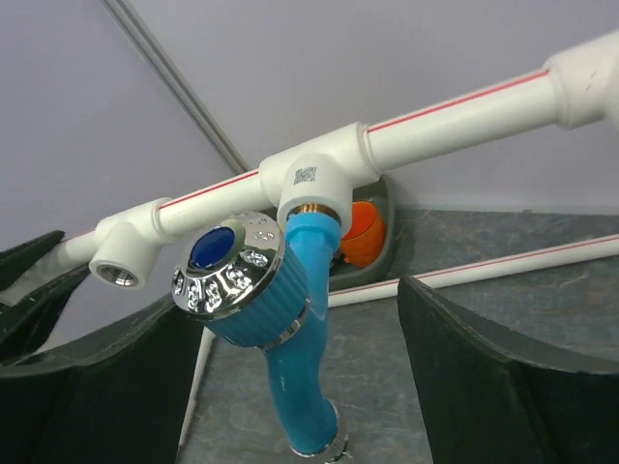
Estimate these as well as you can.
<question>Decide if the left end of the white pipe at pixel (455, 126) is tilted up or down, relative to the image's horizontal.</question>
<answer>down</answer>
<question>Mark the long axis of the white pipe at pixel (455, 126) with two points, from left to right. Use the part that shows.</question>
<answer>(371, 151) and (555, 95)</answer>
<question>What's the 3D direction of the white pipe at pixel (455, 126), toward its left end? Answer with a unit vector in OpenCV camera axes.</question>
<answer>(-0.87, 0.19, 0.46)</answer>
